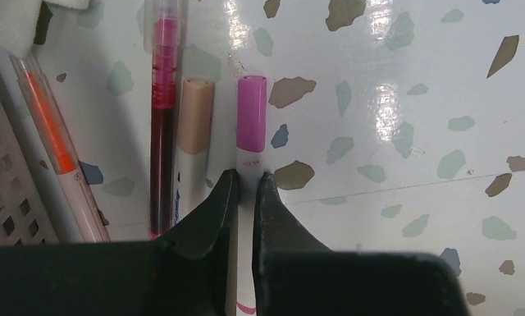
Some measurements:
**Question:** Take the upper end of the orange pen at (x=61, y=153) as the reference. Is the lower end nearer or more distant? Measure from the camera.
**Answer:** more distant

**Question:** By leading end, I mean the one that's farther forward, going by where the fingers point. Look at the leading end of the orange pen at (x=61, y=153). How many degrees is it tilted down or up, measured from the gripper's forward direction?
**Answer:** 59 degrees up

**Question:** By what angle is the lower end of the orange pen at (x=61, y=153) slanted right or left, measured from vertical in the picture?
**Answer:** 23 degrees right

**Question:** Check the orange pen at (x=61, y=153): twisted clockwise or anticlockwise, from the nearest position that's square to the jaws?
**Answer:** anticlockwise

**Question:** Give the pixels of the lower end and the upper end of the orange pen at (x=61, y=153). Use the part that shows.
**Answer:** (x=100, y=244) and (x=20, y=54)

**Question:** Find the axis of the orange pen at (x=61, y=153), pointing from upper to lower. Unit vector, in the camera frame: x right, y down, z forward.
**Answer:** [0.20, 0.90, 0.38]

